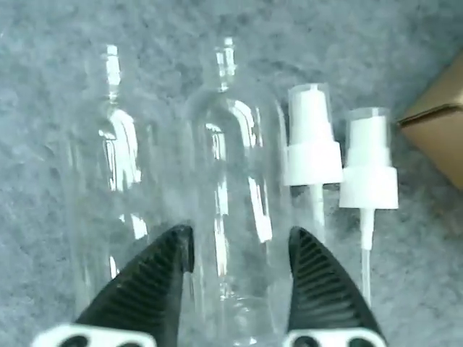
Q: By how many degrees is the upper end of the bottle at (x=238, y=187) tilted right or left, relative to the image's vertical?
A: left by 2°
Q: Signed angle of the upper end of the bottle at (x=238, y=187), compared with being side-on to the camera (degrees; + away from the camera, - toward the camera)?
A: 4
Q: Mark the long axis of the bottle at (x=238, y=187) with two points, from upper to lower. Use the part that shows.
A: (x=232, y=37) and (x=244, y=345)
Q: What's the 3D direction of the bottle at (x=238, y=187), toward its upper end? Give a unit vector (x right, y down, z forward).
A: (-0.04, -0.99, 0.10)
